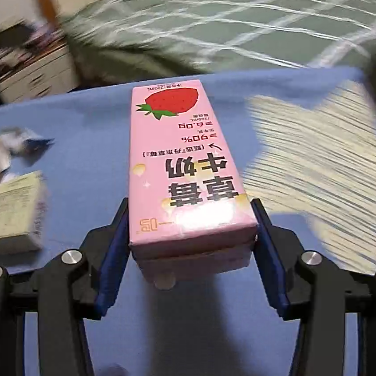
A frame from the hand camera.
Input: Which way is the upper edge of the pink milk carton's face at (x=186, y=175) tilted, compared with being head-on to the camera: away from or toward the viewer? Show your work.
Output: Normal (right, down, forward): (-0.05, -0.64, -0.77)
Result: away from the viewer
